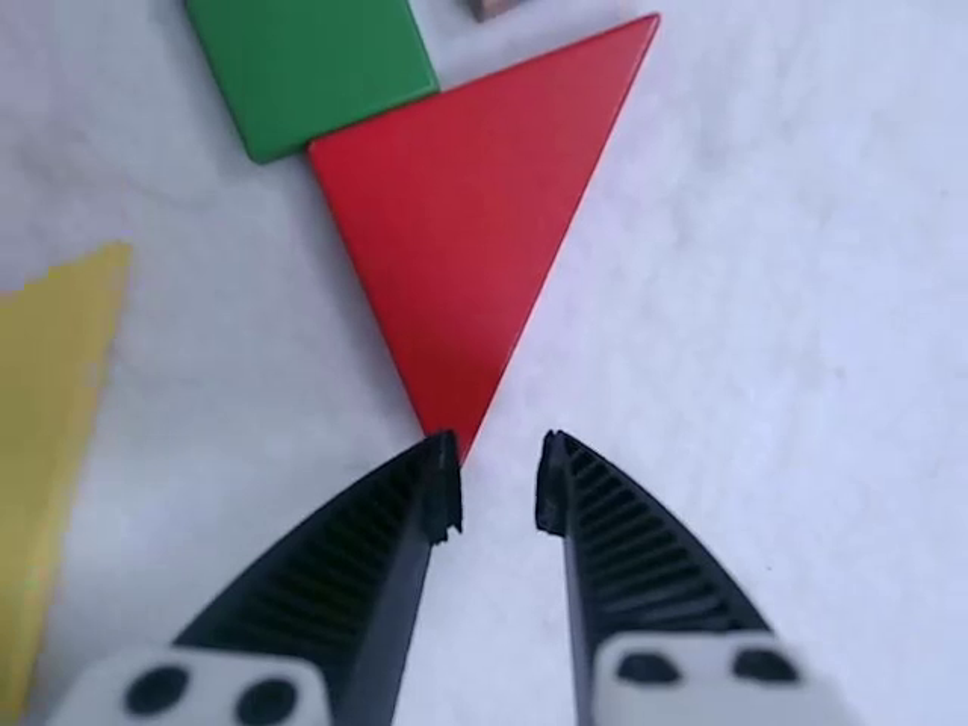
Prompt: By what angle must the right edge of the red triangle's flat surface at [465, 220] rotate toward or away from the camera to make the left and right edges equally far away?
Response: Turn it 3 degrees toward the camera.

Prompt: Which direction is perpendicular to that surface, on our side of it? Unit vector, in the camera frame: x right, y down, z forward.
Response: x=0.08, y=0.17, z=-0.98

